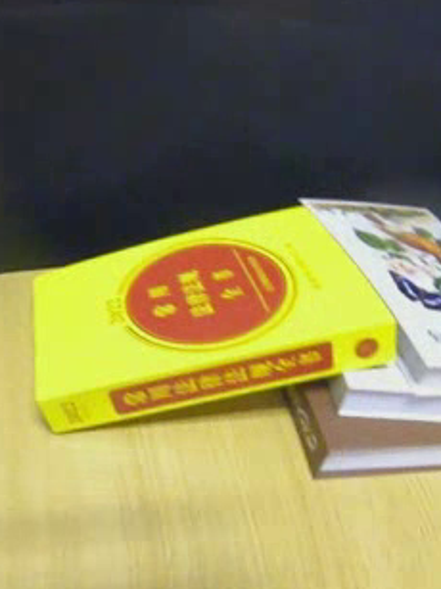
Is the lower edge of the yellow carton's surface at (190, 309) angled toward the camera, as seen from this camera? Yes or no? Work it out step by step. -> Normal (right, down, forward): [-0.19, -0.76, -0.62]
Result: Yes
